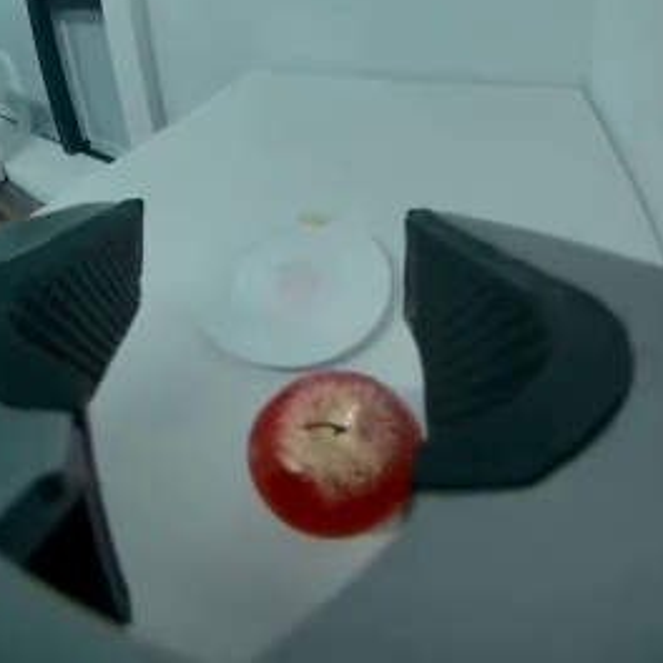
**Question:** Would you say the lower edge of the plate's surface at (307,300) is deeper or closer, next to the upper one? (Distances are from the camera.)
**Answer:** closer

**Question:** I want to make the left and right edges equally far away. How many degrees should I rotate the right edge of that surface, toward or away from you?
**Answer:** turn it away from me by 4°

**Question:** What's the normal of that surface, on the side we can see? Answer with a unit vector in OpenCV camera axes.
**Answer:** (-0.02, -0.41, -0.91)

